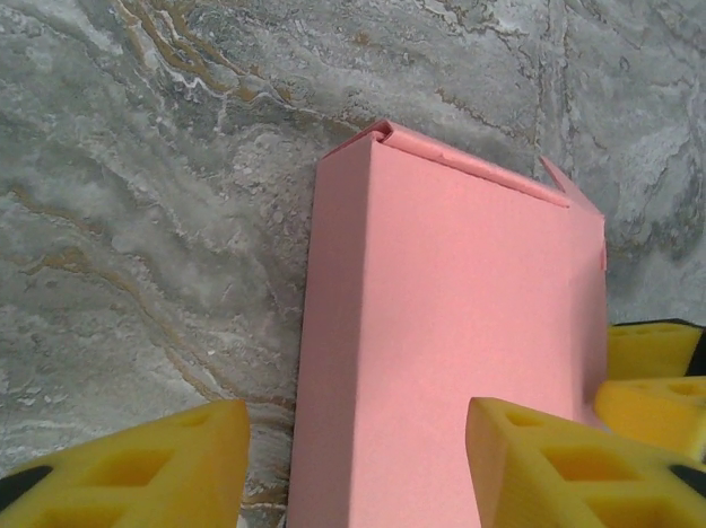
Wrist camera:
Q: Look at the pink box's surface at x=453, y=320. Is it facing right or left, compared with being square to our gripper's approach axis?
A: right
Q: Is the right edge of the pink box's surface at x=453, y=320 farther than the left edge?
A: yes
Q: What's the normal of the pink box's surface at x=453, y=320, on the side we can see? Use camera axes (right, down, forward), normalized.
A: [0.57, -0.06, -0.82]
